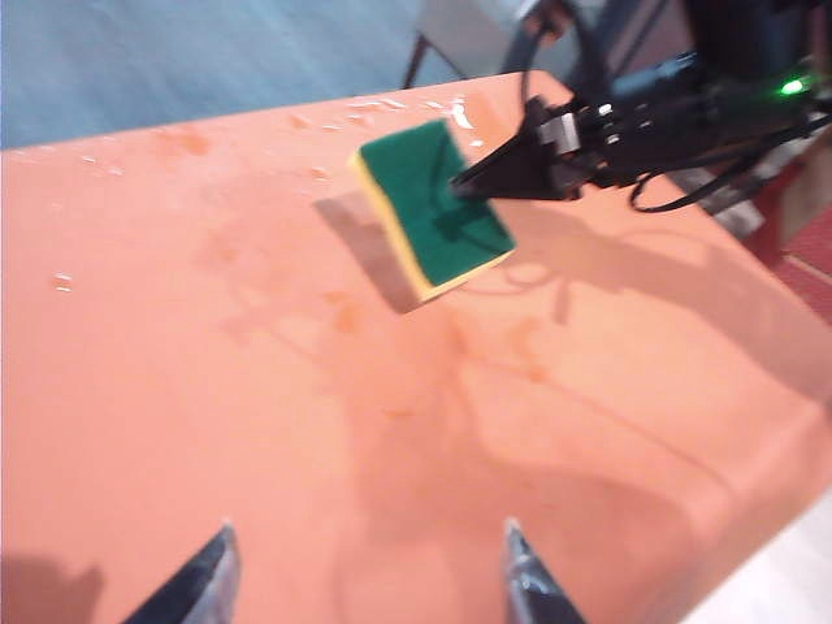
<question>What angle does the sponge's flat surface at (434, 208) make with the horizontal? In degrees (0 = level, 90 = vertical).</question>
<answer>26 deg.</answer>
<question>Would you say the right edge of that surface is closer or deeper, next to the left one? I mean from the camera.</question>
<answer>Deeper.</answer>
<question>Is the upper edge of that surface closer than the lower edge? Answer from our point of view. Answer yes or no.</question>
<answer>No.</answer>
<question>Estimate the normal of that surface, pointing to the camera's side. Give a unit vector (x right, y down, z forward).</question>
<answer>[0.33, -0.17, -0.93]</answer>
